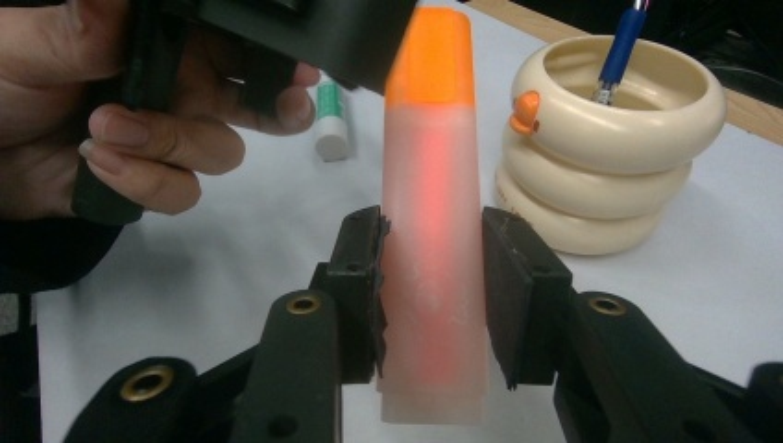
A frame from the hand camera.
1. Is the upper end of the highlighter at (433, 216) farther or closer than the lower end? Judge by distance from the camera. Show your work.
Ends: upper (430, 7); lower (436, 423)
Axis, lower to upper (right, down, forward): [0.01, -0.98, 0.19]
Result: Farther.
